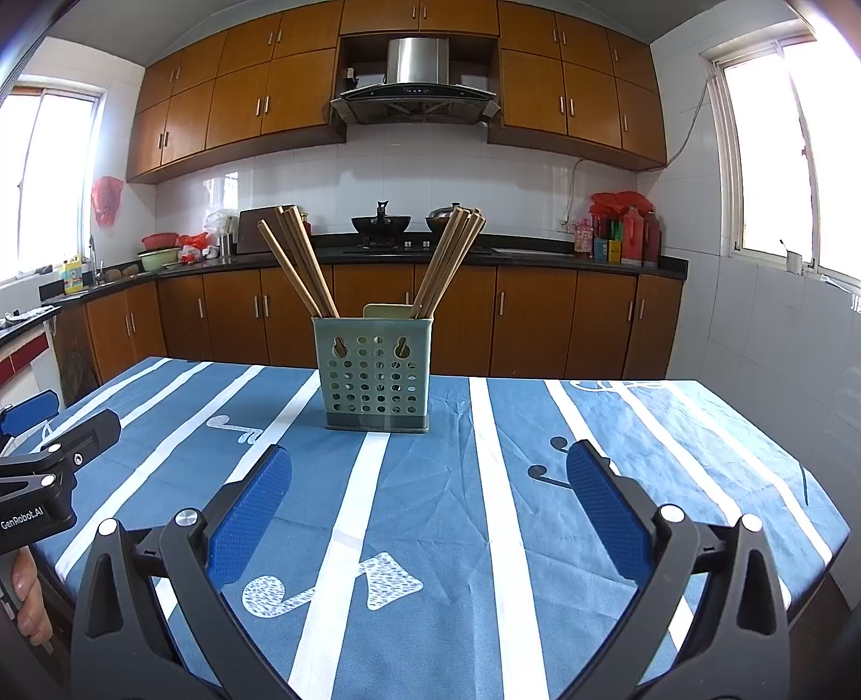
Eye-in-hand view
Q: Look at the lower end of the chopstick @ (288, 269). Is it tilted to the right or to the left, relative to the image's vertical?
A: Right.
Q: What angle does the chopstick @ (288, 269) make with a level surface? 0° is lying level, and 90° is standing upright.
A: 60°.
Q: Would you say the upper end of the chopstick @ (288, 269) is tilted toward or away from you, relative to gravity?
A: Toward.
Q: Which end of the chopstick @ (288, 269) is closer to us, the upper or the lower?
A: Upper.
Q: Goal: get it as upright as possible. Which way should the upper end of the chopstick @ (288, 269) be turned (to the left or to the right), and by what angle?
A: Turn it right by 29°.
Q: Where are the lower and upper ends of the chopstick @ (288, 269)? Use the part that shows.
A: (319, 317) and (259, 220)
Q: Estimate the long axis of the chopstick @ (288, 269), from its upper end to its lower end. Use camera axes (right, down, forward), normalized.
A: x=0.36, y=0.73, z=0.59
